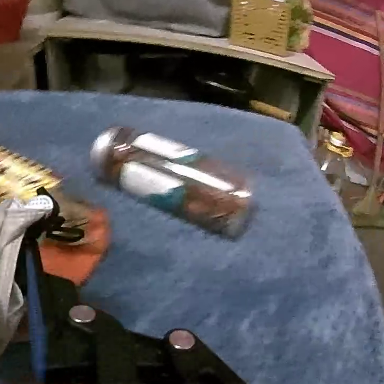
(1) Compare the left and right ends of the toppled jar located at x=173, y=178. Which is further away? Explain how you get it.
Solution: Ends: left x=93, y=143; right x=250, y=216
Axis, right to left (right, down, forward): [-0.91, -0.41, 0.10]
Result: Left.
